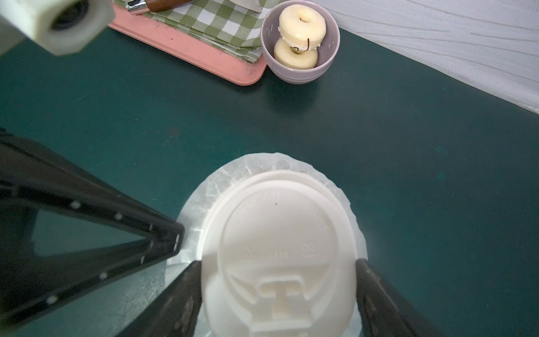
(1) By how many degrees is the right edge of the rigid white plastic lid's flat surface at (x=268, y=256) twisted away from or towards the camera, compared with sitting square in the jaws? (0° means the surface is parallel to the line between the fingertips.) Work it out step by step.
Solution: Normal (right, down, forward): [0.06, -0.40, -0.91]
Line between the fingertips: [1.00, 0.01, -0.01]
Result: away by 4 degrees
